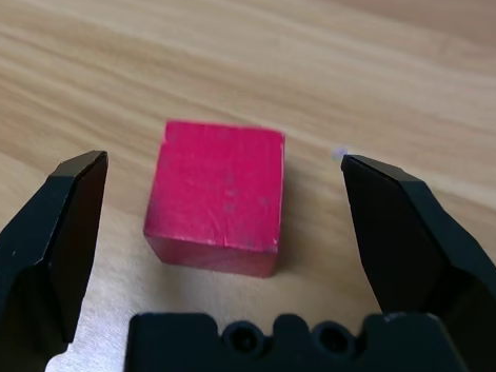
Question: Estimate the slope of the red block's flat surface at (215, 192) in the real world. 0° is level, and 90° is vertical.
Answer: 1 deg.

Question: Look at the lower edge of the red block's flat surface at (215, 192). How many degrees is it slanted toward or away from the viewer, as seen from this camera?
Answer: Toward the viewer by 23 deg.

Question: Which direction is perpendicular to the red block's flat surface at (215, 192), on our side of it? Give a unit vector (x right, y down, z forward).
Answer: (-0.01, -0.40, -0.92)

